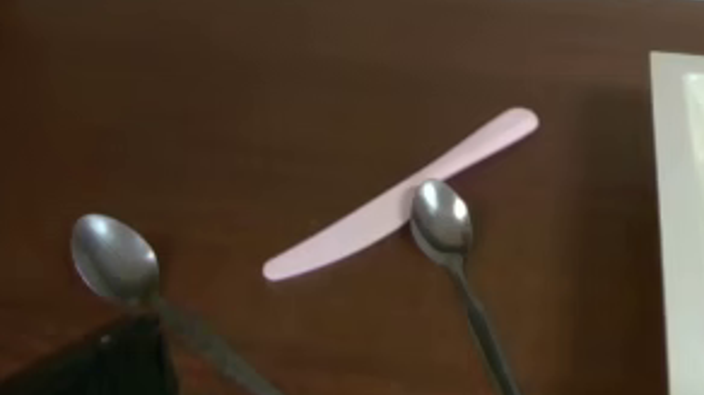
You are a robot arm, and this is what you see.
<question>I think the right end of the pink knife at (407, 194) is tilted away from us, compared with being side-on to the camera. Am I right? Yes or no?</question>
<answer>yes</answer>
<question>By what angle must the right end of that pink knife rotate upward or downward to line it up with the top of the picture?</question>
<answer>turn it 34 deg downward</answer>
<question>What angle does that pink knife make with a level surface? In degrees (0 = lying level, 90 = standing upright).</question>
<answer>1 deg</answer>
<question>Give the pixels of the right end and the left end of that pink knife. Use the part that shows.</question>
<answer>(532, 111) and (271, 285)</answer>
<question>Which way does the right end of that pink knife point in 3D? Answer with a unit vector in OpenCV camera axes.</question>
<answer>x=0.75, y=-0.47, z=0.47</answer>
